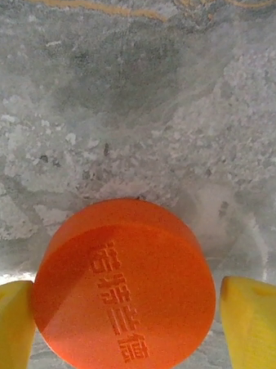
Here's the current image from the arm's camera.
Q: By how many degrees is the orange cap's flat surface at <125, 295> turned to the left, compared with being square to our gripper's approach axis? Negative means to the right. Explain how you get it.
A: Normal (right, down, forward): (0.05, 0.32, -0.95)
Fingers: (-0.04, -0.46, 0.89)
Result: -1
